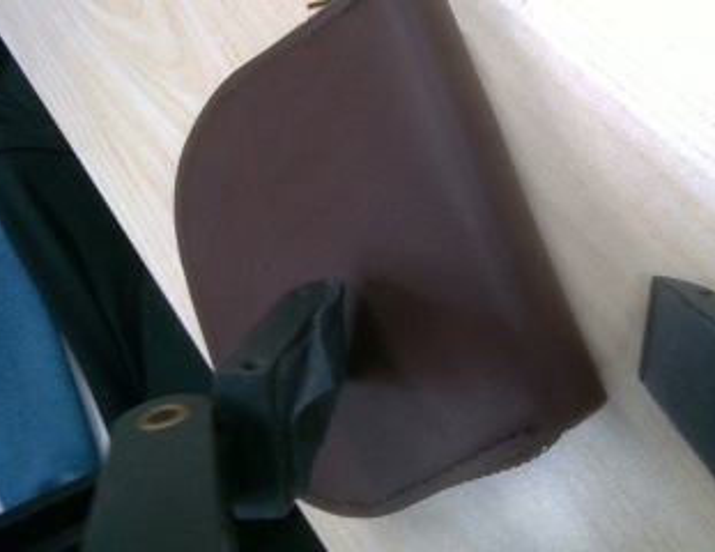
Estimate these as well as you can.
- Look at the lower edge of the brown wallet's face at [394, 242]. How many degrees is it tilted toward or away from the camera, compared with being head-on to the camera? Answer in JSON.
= {"direction": "away", "degrees": 1}
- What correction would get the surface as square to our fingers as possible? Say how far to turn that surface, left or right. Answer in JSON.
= {"turn": "right", "degrees": 28}
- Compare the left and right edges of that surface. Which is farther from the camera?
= left
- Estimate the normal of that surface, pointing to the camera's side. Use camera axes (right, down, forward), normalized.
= [-0.60, 0.08, -0.79]
